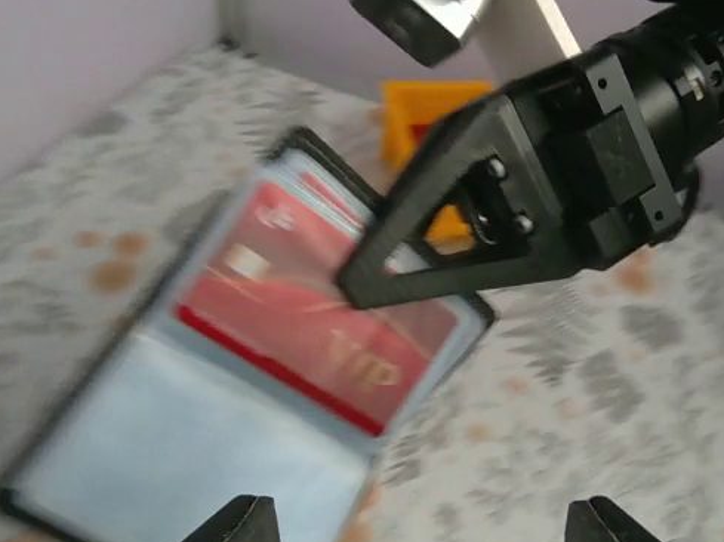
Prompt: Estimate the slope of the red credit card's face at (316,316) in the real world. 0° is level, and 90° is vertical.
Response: 49°.

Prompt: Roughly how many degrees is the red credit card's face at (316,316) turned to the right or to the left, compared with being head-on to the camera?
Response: 8° right.

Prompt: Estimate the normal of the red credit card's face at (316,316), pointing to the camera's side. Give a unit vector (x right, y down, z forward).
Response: [0.20, 0.10, -0.97]

